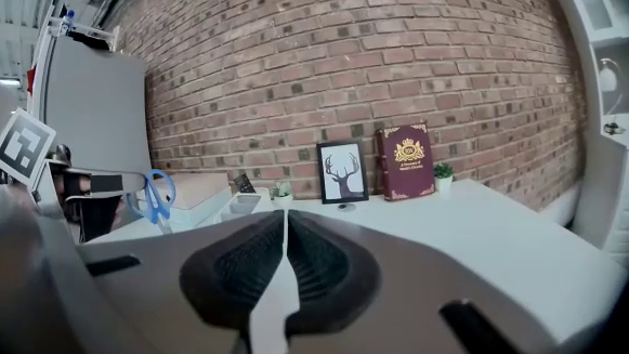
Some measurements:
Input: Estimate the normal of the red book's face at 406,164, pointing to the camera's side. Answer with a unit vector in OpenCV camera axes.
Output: [-0.10, 0.09, -0.99]
